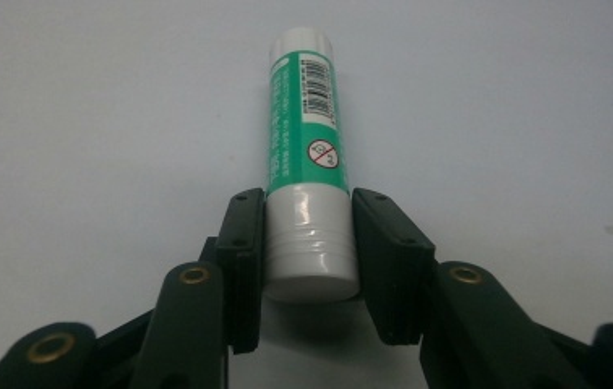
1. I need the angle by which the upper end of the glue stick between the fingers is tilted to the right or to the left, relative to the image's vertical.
left by 2 degrees
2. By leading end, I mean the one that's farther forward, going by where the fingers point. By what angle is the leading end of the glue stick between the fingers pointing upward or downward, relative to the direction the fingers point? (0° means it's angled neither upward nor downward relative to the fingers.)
up by 45 degrees
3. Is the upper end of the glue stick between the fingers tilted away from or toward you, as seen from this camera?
away
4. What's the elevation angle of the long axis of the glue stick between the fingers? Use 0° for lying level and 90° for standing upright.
5 degrees
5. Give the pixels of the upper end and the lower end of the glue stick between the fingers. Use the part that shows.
column 302, row 27 and column 310, row 302
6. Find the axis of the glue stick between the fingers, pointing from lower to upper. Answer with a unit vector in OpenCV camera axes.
[-0.02, -0.89, 0.46]
